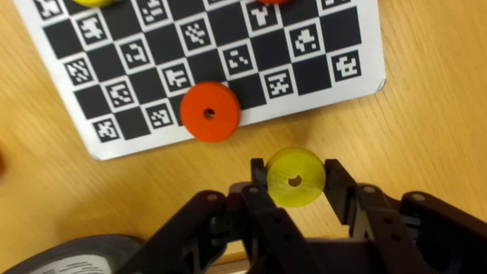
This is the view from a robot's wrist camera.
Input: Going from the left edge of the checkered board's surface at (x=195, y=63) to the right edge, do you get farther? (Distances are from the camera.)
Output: no
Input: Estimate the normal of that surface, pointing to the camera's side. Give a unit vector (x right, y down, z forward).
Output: x=-0.09, y=0.34, z=-0.94
